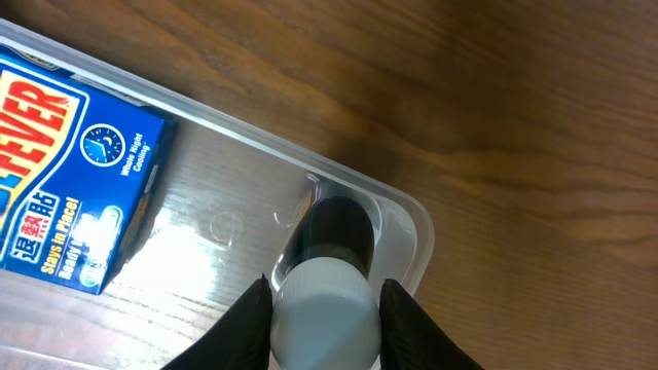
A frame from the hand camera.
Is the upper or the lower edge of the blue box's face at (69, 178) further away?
Lower

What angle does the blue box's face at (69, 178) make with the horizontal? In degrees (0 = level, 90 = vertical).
1°

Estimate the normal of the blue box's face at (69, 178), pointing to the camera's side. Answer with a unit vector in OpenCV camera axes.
(0.16, 0.15, -0.97)

